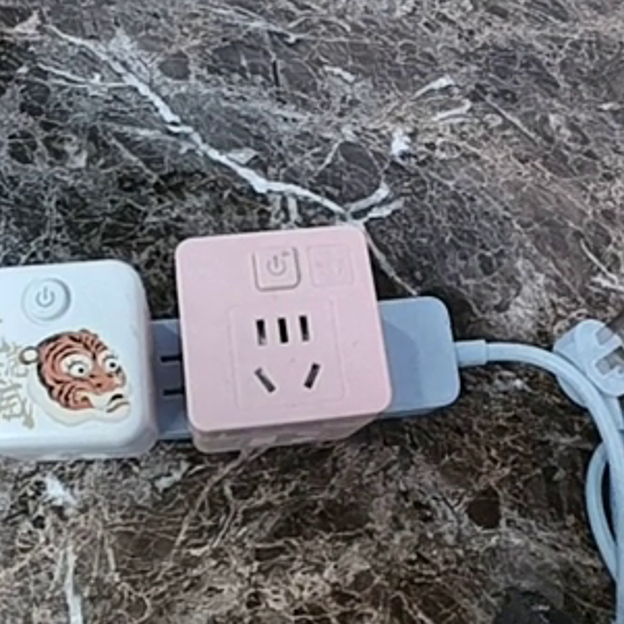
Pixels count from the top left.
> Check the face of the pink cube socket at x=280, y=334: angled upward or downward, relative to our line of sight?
up
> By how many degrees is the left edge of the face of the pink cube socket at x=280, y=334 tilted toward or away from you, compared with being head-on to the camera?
toward by 6°
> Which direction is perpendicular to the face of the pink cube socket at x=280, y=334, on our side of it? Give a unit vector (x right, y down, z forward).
x=0.13, y=-0.29, z=-0.95
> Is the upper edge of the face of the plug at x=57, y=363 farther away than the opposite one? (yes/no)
yes
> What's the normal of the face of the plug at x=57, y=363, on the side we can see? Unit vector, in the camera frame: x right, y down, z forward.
x=0.15, y=-0.27, z=-0.95
